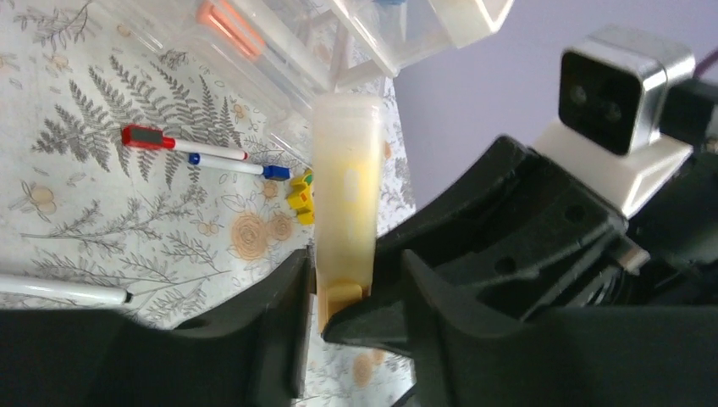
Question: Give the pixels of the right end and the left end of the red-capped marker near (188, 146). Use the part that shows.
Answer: (247, 156) and (121, 134)

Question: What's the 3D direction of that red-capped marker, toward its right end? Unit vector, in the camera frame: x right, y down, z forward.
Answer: x=0.51, y=0.03, z=0.86

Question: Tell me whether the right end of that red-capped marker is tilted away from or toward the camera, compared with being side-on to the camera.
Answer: Away from the camera

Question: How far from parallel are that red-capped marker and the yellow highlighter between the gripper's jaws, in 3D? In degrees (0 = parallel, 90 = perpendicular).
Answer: 64 degrees

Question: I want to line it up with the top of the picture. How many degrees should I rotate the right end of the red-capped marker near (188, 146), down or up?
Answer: Turn it up by 10 degrees

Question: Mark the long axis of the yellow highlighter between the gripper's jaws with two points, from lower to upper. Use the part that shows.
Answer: (342, 331) and (351, 94)

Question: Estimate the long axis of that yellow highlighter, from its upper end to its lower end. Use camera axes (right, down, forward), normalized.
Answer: x=-0.05, y=0.86, z=0.51

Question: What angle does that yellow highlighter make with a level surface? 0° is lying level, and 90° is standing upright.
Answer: 29 degrees

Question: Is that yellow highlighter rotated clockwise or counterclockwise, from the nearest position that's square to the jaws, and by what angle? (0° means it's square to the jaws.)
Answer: Clockwise by 3 degrees

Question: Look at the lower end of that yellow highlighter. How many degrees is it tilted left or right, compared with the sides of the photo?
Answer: Left by 2 degrees

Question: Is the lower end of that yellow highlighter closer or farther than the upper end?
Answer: Farther

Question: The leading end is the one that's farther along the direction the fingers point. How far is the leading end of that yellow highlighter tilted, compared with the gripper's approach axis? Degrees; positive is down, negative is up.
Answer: -71

